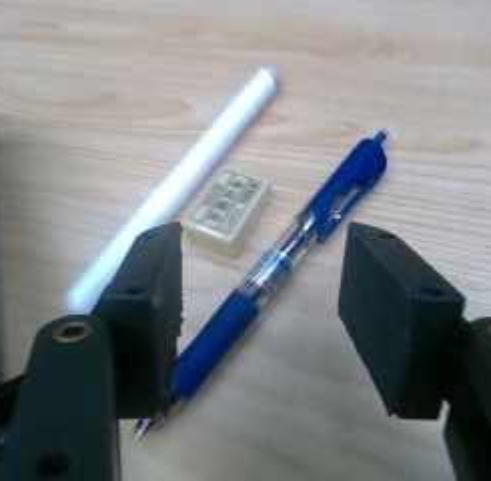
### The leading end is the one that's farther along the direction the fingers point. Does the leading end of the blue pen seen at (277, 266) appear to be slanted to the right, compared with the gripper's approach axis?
yes

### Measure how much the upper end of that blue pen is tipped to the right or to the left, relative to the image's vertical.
right by 40°

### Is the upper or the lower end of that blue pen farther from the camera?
upper

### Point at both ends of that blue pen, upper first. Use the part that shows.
(387, 134) and (169, 394)

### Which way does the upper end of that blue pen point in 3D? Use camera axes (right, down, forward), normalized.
[0.61, -0.68, 0.40]

